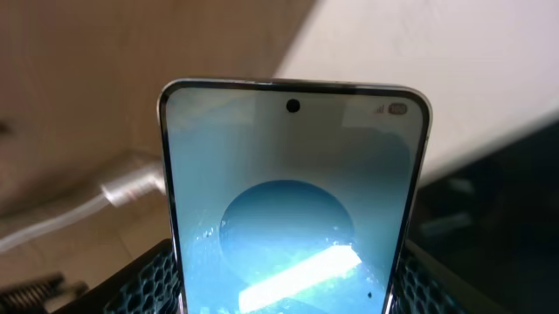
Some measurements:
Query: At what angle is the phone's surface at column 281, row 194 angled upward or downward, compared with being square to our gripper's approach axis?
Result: Upward by 7°.
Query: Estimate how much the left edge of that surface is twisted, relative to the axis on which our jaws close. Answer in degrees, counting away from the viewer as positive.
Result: 3
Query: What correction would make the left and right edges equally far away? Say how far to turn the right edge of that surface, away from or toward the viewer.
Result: Turn it away from the viewer by 3°.
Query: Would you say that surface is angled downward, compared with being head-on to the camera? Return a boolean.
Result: True
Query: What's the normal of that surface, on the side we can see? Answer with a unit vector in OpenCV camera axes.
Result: x=-0.05, y=0.32, z=-0.94
